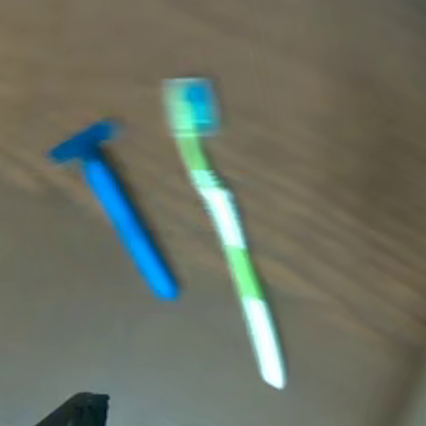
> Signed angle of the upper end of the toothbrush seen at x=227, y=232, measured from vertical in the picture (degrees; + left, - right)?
20
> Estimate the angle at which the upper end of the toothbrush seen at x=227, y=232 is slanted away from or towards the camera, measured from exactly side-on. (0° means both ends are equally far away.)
Away by 13 deg.
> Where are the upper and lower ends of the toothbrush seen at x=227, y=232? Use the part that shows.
x=173, y=78 and x=283, y=386
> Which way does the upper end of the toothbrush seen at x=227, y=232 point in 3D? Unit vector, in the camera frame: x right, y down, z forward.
(-0.32, -0.91, 0.25)
